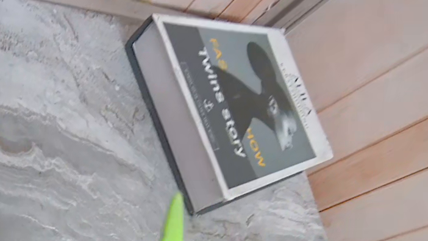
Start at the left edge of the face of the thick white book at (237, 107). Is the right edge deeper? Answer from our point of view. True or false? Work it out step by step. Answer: Normal (right, down, forward): x=0.74, y=-0.47, z=-0.48
Result: True.
